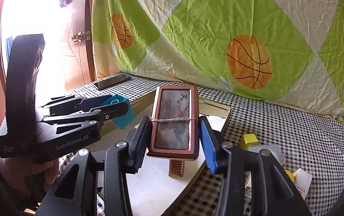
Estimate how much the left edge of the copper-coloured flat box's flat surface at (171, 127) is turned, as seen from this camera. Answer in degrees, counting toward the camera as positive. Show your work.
Normal (right, down, forward): [-0.09, -0.49, -0.86]
Result: -6
